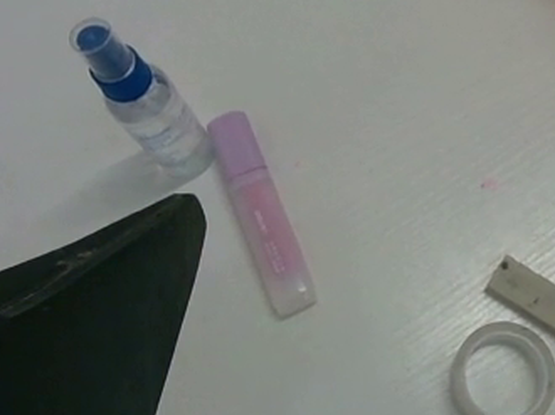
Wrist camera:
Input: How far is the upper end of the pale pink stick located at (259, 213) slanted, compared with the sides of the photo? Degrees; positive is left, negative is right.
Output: 23
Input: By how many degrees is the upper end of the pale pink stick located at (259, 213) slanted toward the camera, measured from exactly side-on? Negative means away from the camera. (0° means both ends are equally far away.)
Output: -18
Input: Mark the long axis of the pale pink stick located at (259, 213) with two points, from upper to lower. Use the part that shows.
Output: (218, 115) and (300, 311)
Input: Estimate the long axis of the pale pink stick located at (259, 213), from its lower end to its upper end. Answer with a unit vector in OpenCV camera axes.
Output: x=-0.38, y=-0.87, z=0.31
